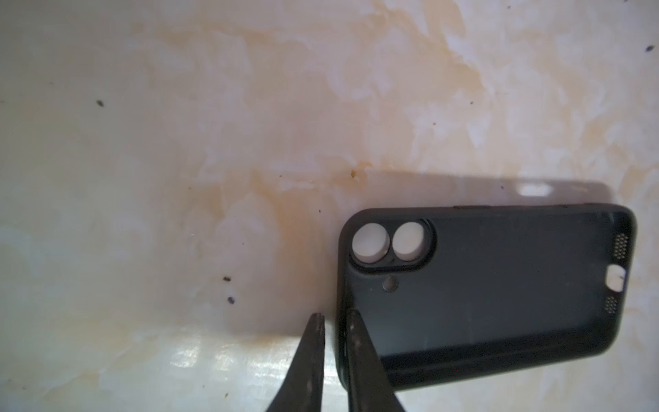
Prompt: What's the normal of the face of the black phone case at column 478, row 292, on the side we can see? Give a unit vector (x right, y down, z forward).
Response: [0.17, 0.15, -0.97]

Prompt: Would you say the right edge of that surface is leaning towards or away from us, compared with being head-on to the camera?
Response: away from us

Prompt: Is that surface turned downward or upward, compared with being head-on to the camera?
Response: downward

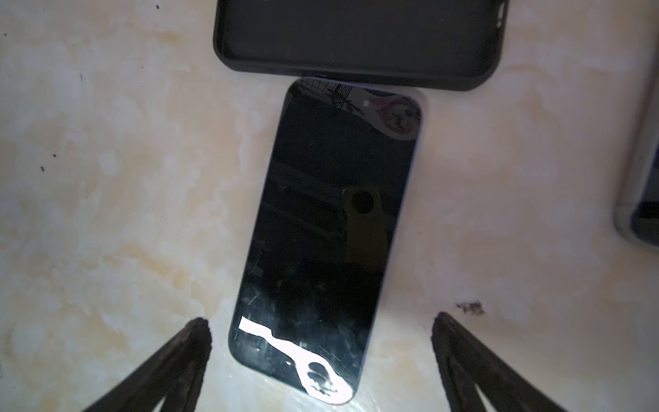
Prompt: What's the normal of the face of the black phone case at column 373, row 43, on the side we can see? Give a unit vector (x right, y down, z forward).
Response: [-0.12, -0.03, -0.99]

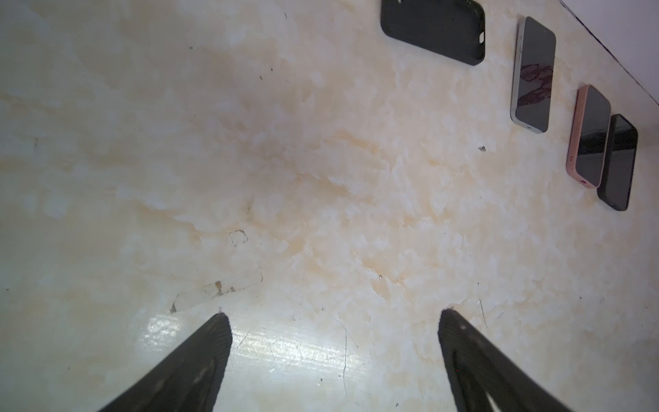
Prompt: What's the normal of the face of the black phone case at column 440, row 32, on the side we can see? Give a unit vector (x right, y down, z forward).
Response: [0.33, -0.02, -0.95]

